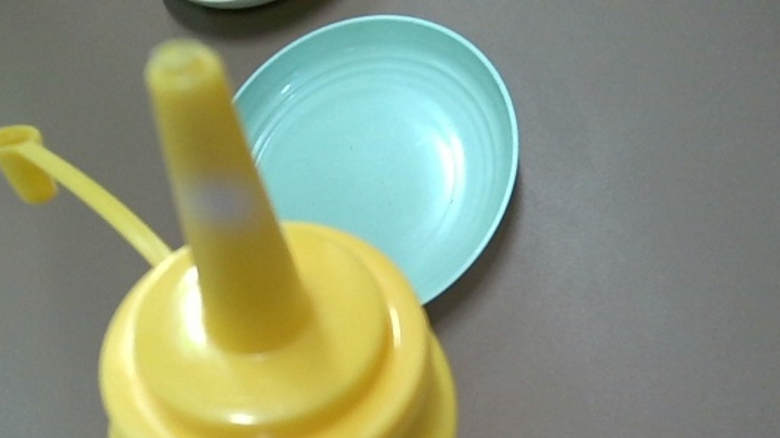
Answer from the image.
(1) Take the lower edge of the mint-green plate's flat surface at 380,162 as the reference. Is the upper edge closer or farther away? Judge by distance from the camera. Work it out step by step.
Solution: Normal (right, down, forward): x=-0.29, y=-0.39, z=-0.88
Result: farther away
